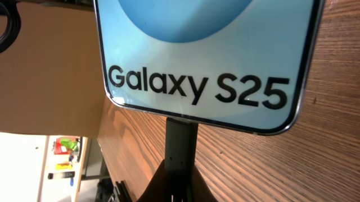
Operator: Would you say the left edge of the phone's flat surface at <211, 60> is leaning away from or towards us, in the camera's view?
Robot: Away.
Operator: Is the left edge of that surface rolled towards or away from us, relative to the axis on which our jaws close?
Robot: Away.
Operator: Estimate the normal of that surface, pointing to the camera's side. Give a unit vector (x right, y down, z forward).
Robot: x=-0.44, y=0.27, z=-0.86
